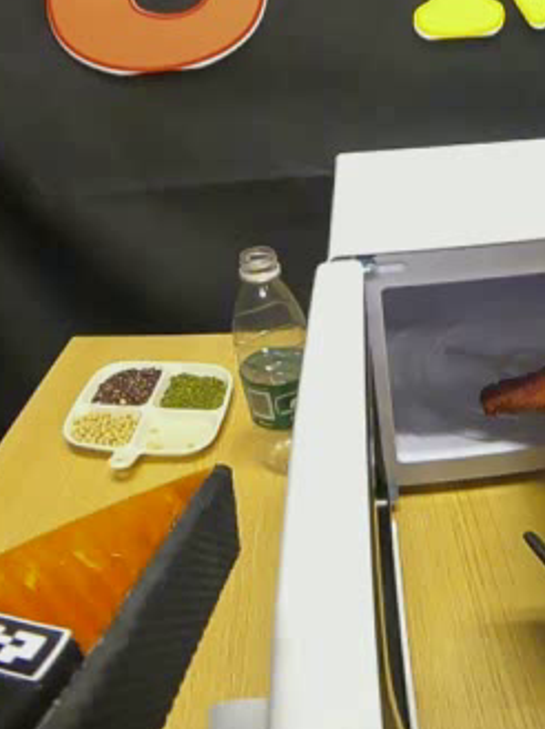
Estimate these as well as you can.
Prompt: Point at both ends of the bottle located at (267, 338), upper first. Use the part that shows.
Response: (260, 246) and (276, 429)

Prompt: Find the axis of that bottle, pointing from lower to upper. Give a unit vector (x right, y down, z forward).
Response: x=-0.07, y=-0.96, z=-0.28

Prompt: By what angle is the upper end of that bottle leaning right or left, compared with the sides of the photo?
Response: Left by 5 degrees.

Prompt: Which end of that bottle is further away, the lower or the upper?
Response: Lower.

